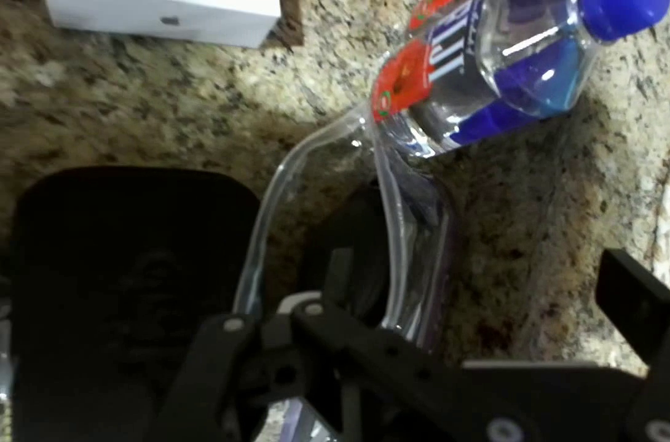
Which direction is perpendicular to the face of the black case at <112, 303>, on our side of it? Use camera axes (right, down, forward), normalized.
x=0.31, y=-0.13, z=-0.94

